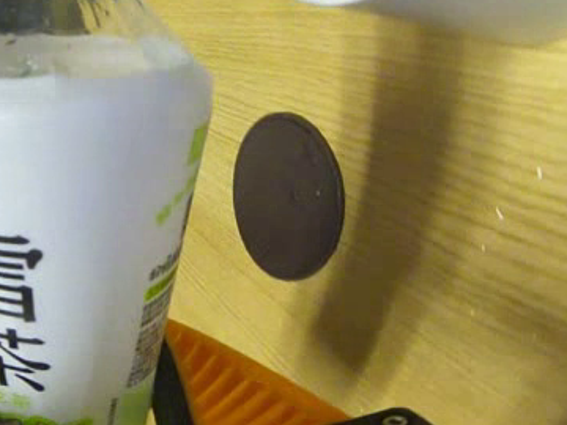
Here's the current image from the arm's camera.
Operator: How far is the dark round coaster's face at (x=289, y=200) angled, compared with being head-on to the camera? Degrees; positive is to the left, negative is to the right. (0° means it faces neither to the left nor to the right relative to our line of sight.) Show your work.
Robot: Normal (right, down, forward): x=-0.75, y=0.17, z=-0.64
Result: 49
